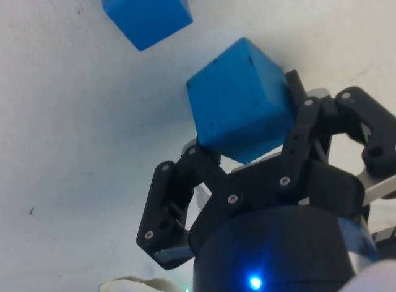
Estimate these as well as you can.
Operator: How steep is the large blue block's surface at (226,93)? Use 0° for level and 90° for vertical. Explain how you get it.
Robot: Normal (right, down, forward): [-0.73, -0.28, -0.62]
Up: [0.19, 0.82, -0.53]
Result: 88°.
